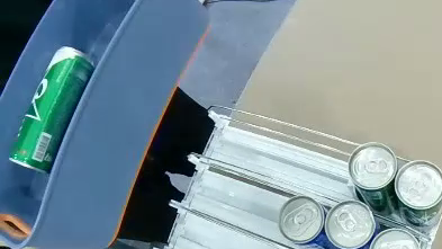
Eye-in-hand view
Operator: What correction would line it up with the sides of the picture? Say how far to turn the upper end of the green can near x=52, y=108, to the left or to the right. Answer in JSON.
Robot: {"turn": "left", "degrees": 23}
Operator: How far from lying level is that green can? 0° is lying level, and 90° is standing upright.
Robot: 1 degree.
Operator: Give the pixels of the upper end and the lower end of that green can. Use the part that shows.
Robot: x=79, y=51 and x=29, y=167
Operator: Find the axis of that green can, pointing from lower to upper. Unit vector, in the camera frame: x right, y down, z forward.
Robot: (0.37, -0.90, 0.22)
